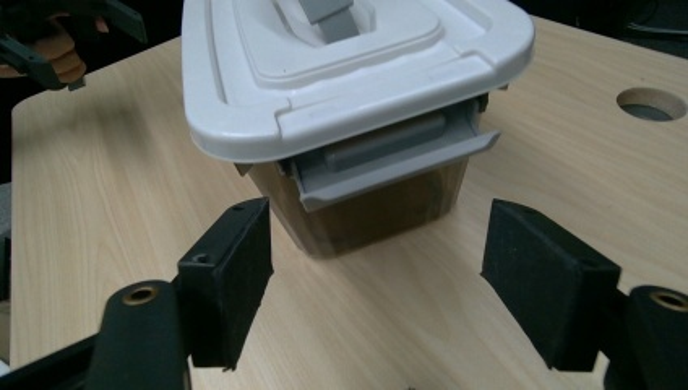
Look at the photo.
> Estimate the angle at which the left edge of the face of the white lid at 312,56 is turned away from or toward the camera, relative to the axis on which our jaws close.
away from the camera by 8°
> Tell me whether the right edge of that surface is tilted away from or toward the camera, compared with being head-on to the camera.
toward the camera
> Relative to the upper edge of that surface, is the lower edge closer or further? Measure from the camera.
closer
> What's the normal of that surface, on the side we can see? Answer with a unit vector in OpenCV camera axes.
x=-0.14, y=-0.63, z=-0.76
